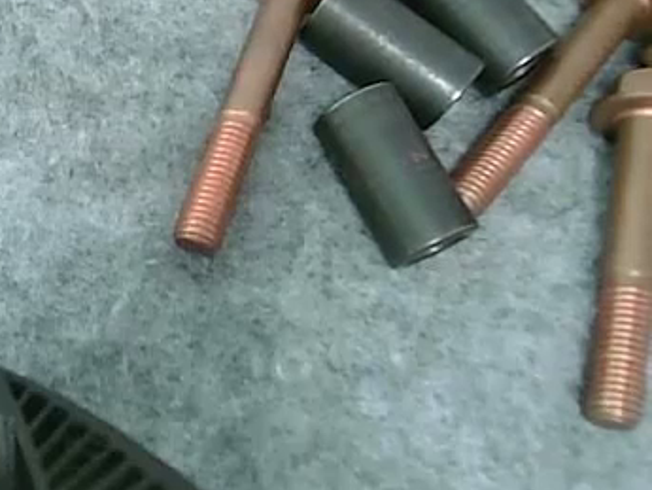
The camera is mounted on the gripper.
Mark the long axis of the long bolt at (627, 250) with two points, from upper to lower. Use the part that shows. (636, 69) and (616, 428)
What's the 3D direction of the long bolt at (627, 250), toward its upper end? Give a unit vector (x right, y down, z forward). (0.15, -0.92, 0.36)
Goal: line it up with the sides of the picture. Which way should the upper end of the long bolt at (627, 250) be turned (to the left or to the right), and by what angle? turn it left by 3°
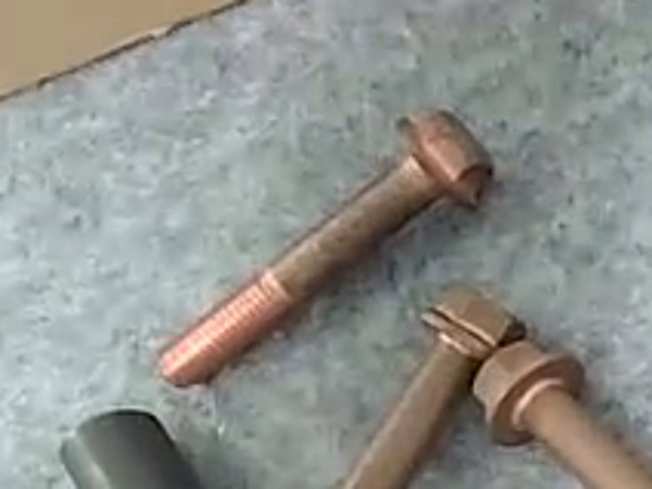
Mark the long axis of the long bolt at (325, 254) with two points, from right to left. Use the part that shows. (473, 136) and (167, 380)
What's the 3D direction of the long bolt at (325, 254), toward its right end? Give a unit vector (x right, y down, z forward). (0.72, -0.63, -0.28)
